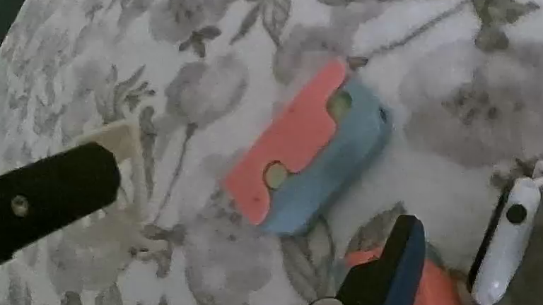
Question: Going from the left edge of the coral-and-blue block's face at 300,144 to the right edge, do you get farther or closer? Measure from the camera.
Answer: Closer

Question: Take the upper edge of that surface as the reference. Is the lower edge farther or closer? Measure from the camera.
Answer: Closer

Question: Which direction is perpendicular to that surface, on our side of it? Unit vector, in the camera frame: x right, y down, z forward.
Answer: [-0.55, -0.31, -0.77]

